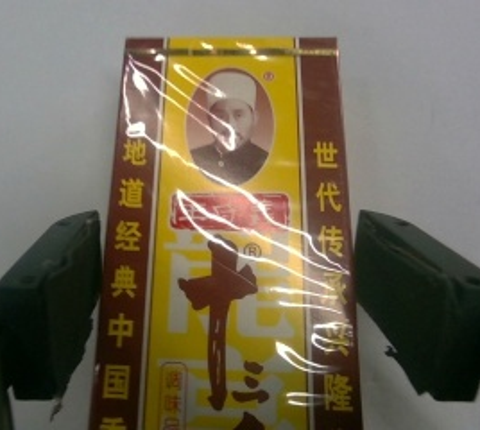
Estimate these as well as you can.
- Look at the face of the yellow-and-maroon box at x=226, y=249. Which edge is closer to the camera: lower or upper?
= lower
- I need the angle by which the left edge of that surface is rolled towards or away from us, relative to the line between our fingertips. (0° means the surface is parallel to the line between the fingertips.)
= away by 3°
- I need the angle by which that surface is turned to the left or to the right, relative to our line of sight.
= right by 2°
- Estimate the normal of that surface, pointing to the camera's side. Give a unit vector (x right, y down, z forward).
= x=0.06, y=-0.24, z=-0.97
